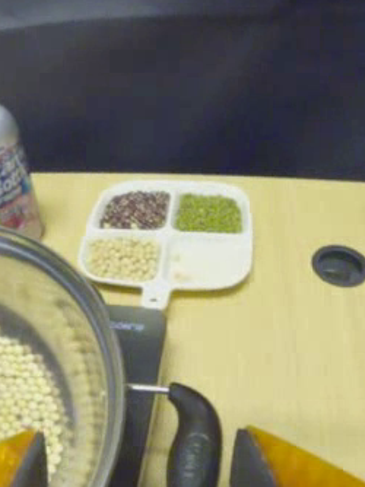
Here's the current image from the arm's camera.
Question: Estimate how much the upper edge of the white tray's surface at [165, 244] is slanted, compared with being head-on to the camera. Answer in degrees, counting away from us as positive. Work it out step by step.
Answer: Normal (right, down, forward): (-0.06, -0.74, -0.67)
Result: 48

